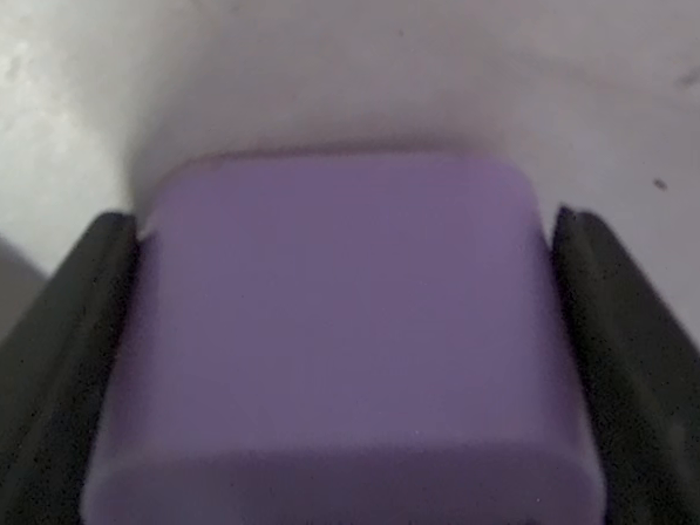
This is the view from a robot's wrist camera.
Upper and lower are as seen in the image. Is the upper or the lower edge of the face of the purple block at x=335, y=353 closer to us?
Lower
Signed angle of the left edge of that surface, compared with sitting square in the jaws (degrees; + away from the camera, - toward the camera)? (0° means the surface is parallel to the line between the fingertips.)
-3
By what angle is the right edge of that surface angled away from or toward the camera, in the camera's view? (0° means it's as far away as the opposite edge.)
Away by 1 degree
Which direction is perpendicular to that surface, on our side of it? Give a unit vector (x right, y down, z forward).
(0.03, -0.49, -0.87)
